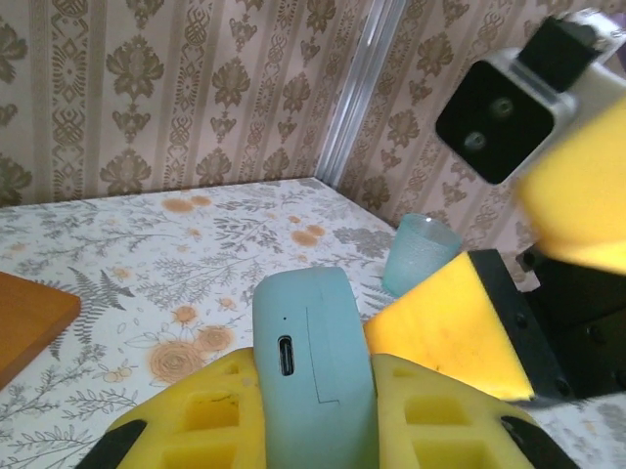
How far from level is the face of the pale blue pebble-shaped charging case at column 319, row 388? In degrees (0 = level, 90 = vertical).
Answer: 31 deg
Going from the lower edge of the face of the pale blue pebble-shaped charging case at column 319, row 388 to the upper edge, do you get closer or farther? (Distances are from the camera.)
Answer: Farther
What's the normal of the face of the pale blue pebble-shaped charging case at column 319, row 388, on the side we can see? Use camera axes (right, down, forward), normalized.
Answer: [-0.01, -0.60, -0.80]
